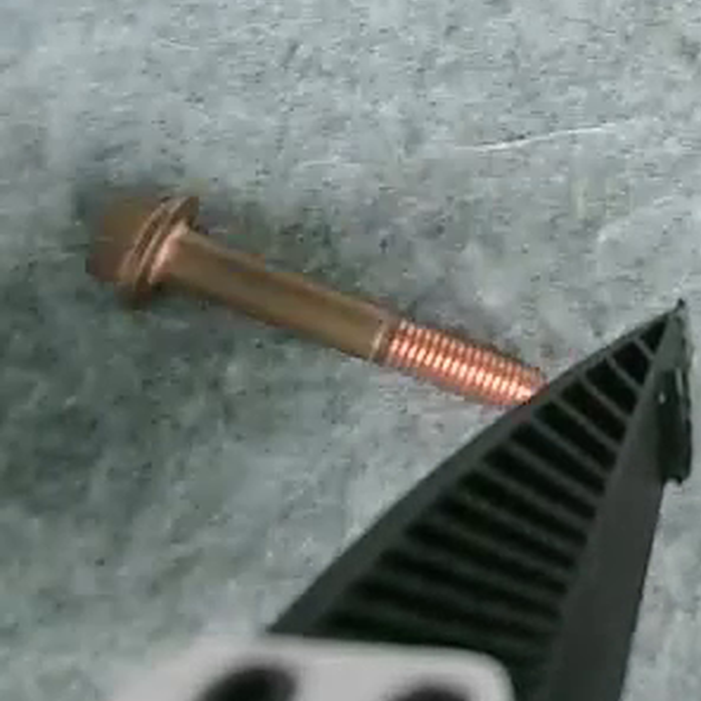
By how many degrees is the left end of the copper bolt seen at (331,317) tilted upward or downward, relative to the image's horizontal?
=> Up by 21 degrees.
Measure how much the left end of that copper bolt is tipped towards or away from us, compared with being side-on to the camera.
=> Away by 5 degrees.
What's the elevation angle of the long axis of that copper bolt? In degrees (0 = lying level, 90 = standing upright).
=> 3 degrees.
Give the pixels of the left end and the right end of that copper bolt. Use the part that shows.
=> (94,228) and (540,396)
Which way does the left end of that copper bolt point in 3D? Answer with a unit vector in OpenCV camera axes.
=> x=-0.92, y=-0.39, z=0.05
